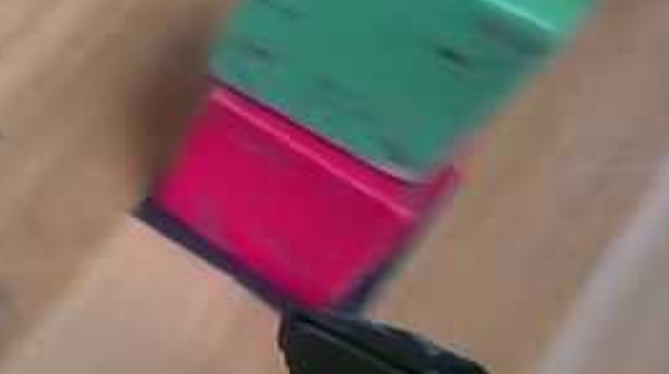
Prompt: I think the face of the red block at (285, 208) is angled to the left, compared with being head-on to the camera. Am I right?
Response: yes

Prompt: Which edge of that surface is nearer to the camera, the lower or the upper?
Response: the upper edge

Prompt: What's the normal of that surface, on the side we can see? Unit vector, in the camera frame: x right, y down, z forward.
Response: (-0.43, 0.67, -0.61)

